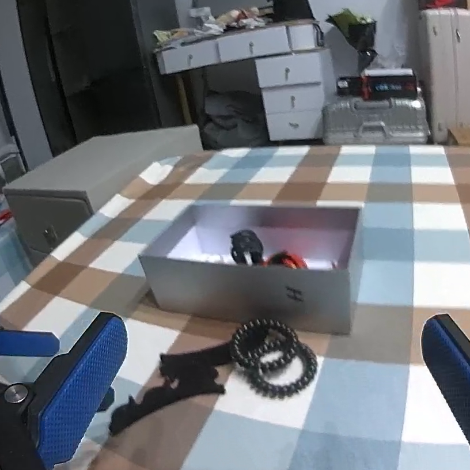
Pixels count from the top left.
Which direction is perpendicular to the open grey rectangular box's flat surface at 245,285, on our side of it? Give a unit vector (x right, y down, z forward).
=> (-0.39, 0.52, -0.76)
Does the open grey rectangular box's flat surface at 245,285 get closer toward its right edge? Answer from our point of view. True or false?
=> True
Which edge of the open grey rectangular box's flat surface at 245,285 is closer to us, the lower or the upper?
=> Upper
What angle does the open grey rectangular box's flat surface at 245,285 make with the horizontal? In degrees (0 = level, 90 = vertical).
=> 89°
